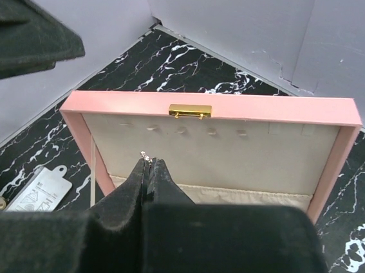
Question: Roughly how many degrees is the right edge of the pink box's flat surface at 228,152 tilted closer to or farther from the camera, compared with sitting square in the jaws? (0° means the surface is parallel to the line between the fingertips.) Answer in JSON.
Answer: {"direction": "closer", "degrees": 14}

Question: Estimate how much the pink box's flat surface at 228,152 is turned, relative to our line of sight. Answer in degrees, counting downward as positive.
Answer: 50

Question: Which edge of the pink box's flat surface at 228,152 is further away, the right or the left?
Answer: Left

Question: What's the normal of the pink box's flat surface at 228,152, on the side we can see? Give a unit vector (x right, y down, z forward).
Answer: (-0.19, 0.73, -0.66)

